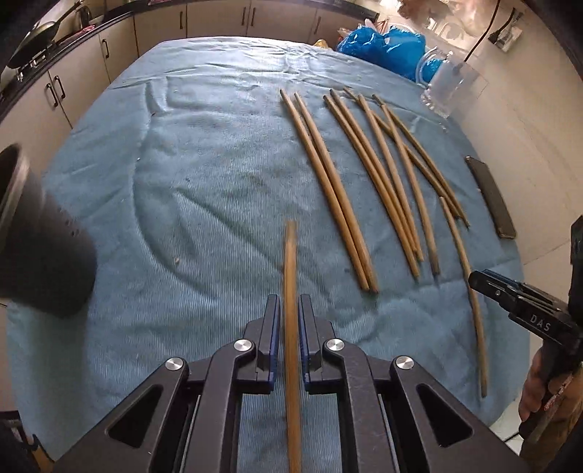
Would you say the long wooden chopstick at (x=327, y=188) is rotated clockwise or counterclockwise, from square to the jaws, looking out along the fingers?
Counterclockwise.
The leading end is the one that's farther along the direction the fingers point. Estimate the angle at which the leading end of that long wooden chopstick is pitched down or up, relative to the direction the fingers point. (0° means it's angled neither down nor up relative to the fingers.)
55 degrees up.
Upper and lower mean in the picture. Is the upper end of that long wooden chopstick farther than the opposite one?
Yes.
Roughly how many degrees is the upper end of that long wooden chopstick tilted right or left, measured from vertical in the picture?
23 degrees left.
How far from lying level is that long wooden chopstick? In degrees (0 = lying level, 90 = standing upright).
0 degrees.
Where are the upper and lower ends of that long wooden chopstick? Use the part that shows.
(x=281, y=89) and (x=365, y=291)
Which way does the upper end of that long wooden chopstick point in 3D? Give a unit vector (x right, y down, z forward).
x=-0.26, y=-0.90, z=0.34
